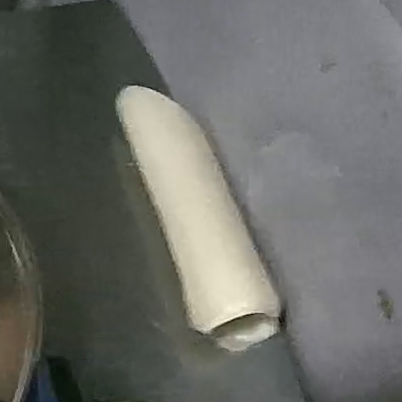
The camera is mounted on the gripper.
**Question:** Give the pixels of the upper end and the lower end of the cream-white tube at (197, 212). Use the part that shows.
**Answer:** (140, 81) and (251, 345)

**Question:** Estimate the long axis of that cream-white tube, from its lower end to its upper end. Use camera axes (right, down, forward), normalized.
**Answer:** [-0.34, -0.78, 0.53]

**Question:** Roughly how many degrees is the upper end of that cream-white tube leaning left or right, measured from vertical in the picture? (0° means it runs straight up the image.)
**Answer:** Left by 23°

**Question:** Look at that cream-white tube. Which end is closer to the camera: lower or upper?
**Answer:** Lower

